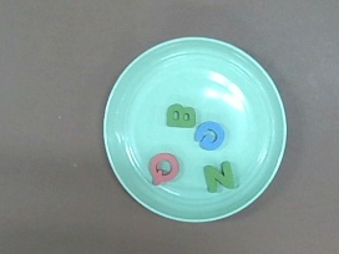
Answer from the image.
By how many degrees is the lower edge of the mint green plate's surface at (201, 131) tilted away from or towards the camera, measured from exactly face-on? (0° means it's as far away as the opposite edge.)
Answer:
2° away from the camera
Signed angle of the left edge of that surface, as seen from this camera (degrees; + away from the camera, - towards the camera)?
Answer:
4
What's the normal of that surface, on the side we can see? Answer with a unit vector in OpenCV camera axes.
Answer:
x=-0.14, y=0.03, z=-0.99
